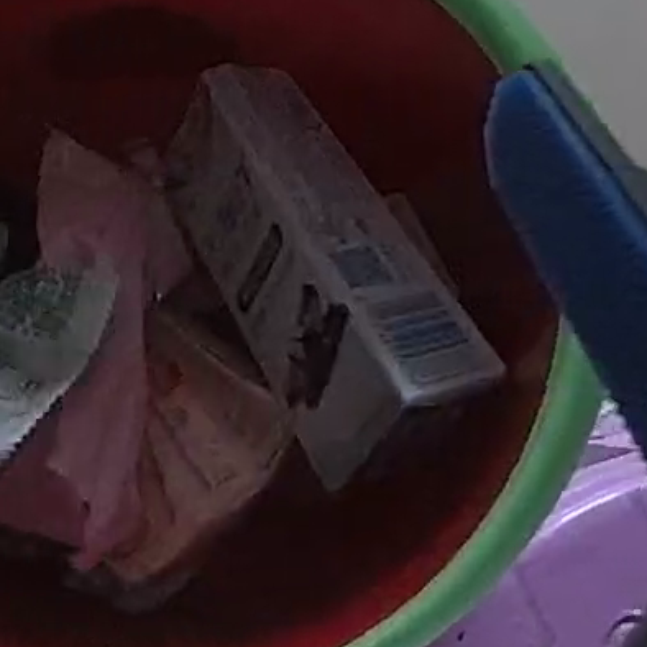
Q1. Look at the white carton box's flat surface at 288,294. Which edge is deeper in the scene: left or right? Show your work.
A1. Normal (right, down, forward): (-0.81, 0.09, -0.58)
Result: Left

